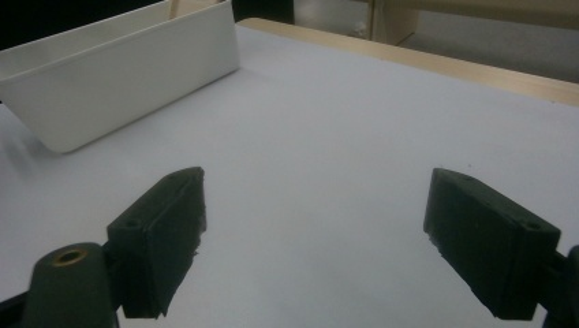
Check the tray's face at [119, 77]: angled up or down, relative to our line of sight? down
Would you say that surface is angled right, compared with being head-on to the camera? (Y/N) Y
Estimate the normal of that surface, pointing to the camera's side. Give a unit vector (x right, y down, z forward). x=0.69, y=0.46, z=-0.56
